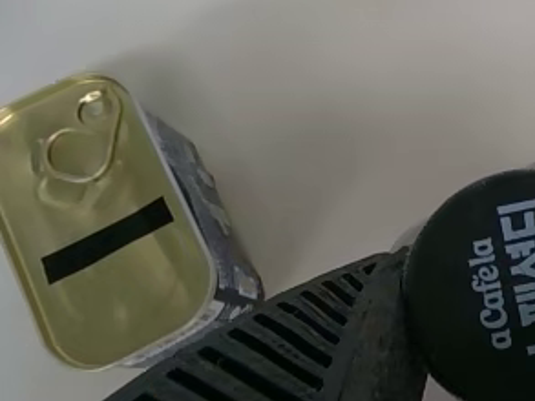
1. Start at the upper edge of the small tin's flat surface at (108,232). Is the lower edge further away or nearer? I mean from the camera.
Nearer
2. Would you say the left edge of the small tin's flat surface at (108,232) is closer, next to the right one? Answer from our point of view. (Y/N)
N
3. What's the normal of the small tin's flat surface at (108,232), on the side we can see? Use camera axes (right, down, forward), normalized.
(-0.41, -0.26, -0.87)
